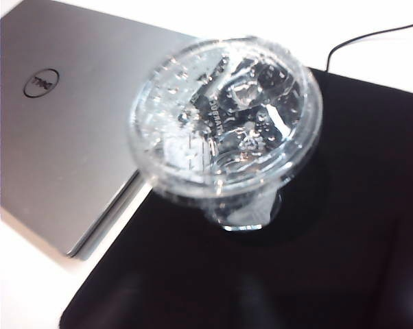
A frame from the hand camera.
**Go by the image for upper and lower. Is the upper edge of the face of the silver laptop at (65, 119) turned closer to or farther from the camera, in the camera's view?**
farther from the camera

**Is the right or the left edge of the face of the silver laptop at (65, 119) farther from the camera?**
the left edge

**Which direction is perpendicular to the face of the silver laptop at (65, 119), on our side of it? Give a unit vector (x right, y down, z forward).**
[-0.23, -0.48, -0.84]

